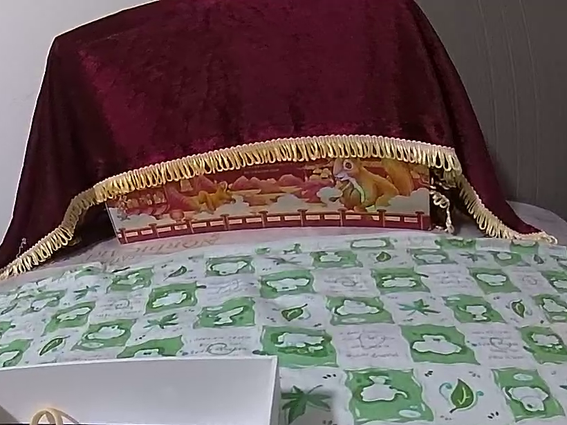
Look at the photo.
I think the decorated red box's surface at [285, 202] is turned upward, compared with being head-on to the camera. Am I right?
no
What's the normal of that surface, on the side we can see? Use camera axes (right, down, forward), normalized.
(-0.08, 0.31, -0.95)
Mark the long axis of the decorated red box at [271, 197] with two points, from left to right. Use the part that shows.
[110, 222] and [432, 197]
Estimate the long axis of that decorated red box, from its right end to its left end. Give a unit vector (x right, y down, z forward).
(-0.99, 0.10, 0.11)
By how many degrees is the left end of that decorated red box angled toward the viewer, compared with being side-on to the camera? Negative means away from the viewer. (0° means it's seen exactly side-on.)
-9
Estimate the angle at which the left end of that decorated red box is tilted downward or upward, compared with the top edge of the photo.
down by 5 degrees
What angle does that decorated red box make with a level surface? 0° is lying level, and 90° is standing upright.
2 degrees
